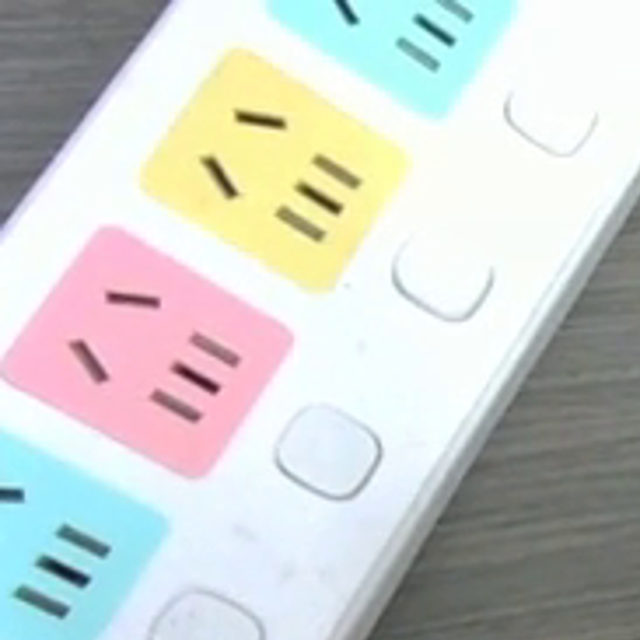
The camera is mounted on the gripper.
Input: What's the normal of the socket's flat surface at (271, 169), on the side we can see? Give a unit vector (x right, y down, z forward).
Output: x=-0.04, y=-0.34, z=-0.94
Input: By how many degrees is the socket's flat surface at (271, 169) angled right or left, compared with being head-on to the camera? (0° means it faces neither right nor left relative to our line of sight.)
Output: 3 degrees left
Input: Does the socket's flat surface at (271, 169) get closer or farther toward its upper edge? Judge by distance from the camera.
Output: farther
